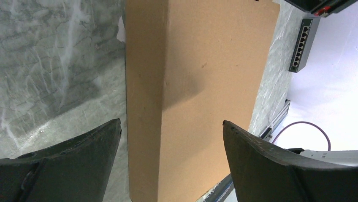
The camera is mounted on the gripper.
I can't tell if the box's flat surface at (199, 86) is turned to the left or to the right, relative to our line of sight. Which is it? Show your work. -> Normal (right, down, forward): (0.68, 0.33, -0.65)
Result: right
